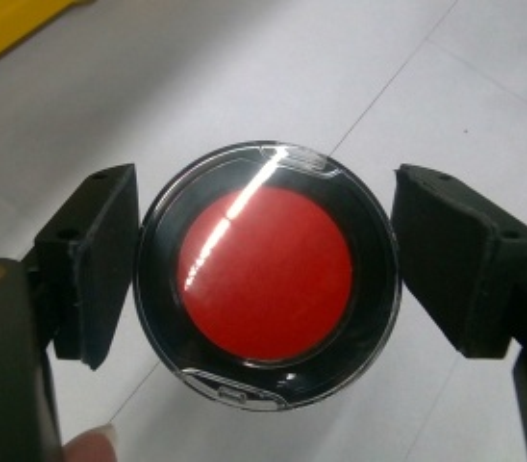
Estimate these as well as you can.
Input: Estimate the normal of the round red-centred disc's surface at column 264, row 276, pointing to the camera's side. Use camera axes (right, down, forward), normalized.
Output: x=0.06, y=-0.20, z=-0.98
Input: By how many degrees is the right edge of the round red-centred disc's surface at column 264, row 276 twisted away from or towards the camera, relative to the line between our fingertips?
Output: 0 deg.
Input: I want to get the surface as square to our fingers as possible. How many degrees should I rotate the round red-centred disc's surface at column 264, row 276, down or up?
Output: Turn it down by 29 deg.
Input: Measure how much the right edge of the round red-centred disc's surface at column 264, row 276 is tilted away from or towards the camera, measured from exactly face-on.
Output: Away from the camera by 4 deg.
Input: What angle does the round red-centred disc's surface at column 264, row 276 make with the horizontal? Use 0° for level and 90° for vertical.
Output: 11 deg.
